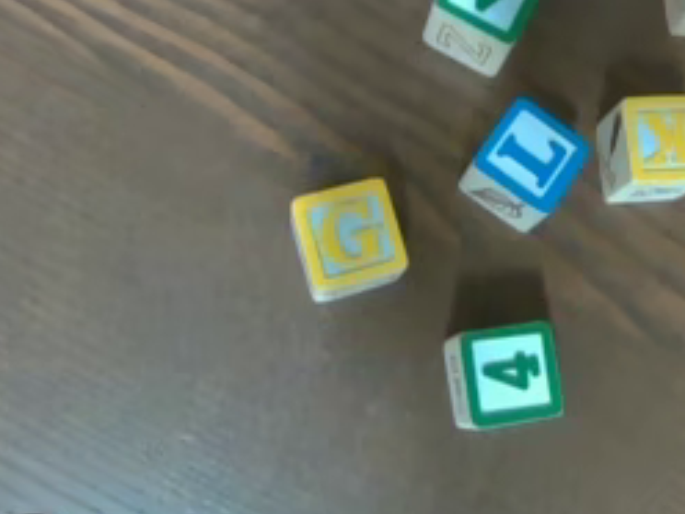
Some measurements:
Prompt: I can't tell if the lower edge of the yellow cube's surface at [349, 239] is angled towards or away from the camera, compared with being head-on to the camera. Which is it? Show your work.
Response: Normal (right, down, forward): x=0.03, y=-0.17, z=-0.99
Result: Towards the camera

